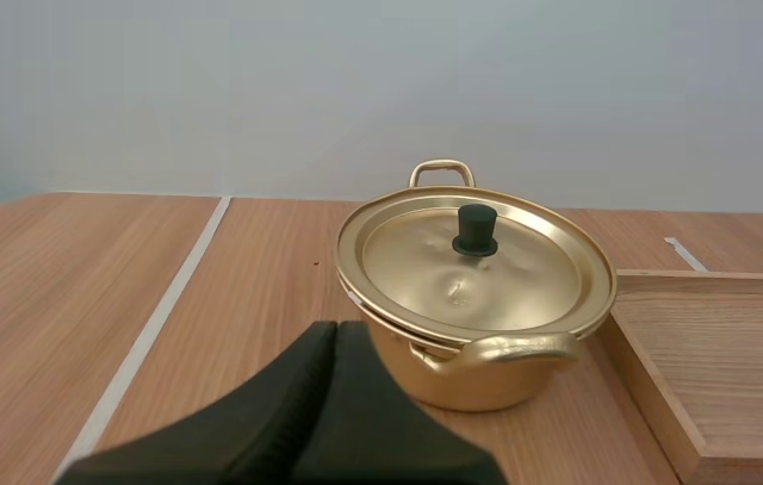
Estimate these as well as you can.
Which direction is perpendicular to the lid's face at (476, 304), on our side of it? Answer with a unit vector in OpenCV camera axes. (0.03, -0.82, -0.57)
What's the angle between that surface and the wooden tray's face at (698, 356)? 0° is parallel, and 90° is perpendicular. 2°
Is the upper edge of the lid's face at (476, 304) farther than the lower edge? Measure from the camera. yes
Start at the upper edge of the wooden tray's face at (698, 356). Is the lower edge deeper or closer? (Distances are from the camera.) closer
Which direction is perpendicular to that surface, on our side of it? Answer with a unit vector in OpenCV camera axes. (0.04, -0.84, -0.54)
